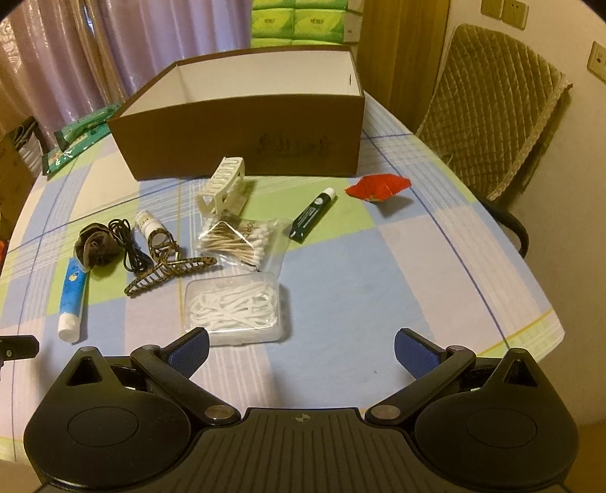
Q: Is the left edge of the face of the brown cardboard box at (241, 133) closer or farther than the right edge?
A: Farther.
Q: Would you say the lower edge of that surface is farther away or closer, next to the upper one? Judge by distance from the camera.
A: Farther away.
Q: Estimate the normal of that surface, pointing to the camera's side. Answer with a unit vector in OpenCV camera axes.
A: (-0.08, 0.82, -0.56)
